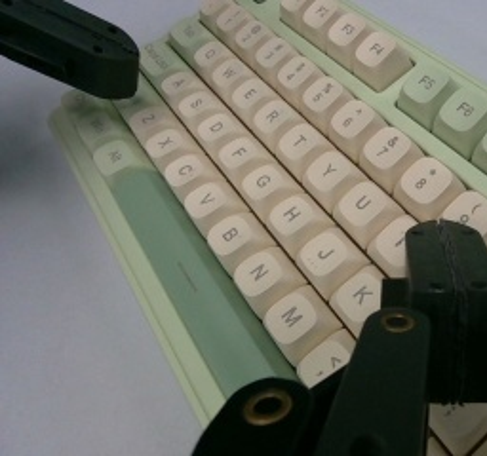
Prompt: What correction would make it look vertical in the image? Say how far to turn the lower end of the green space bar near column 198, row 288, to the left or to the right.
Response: turn it 31 deg left

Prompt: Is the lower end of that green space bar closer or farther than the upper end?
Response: closer

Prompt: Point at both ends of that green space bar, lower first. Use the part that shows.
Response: column 264, row 398 and column 130, row 170

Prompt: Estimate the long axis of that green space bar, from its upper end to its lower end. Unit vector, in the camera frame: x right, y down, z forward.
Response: (0.43, 0.62, -0.66)

